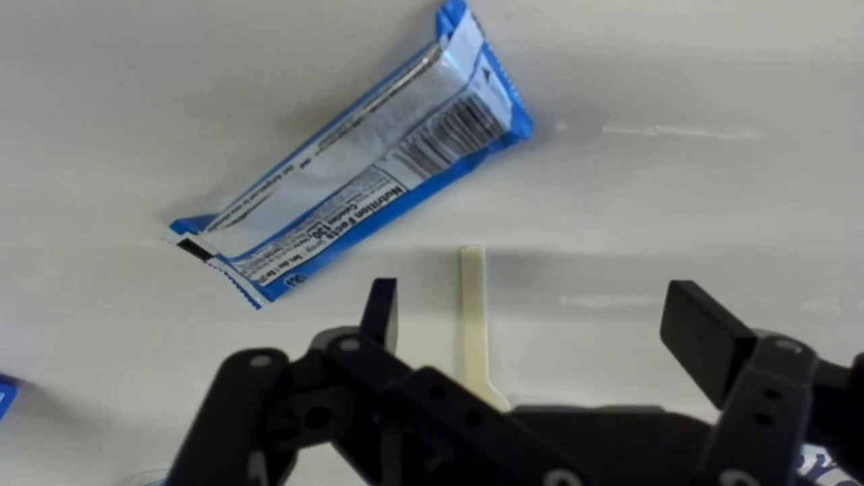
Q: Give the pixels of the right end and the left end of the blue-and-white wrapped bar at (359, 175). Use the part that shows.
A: (508, 68) and (207, 284)
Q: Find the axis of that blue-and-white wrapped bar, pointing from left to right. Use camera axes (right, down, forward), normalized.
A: [0.80, -0.49, -0.35]
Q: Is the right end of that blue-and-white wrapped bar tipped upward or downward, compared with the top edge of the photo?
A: up
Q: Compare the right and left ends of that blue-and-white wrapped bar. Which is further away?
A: left
